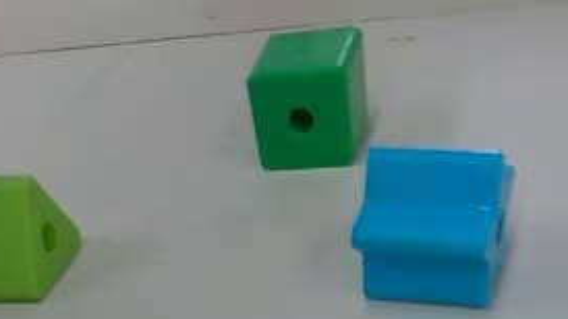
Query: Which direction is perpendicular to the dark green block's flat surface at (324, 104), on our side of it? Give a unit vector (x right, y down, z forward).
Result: (-0.18, 0.38, -0.91)
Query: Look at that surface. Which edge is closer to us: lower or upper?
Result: The upper edge
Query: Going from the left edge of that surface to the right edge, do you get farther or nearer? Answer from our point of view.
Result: Nearer
